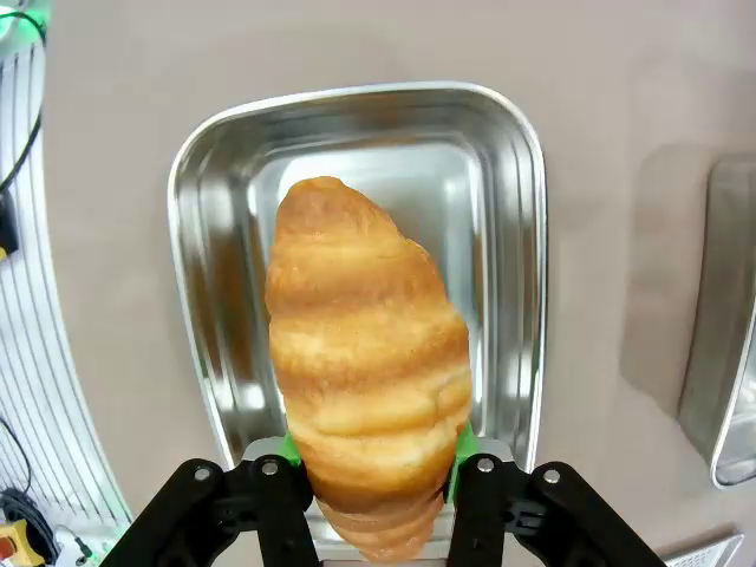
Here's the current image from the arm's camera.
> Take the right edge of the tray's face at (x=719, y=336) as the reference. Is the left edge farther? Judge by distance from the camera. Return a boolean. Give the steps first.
Normal (right, down, forward): [-0.98, 0.01, 0.21]
Result: True
